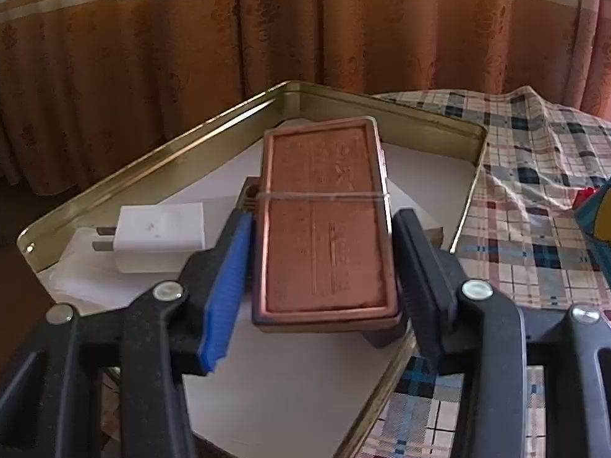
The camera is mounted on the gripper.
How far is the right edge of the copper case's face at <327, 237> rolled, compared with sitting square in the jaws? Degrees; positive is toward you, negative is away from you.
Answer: 8
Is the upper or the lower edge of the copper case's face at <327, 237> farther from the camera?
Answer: the upper edge
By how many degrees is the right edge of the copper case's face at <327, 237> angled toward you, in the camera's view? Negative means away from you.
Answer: 7
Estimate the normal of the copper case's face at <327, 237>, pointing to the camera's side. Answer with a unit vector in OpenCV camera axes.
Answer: [-0.16, -0.44, -0.88]
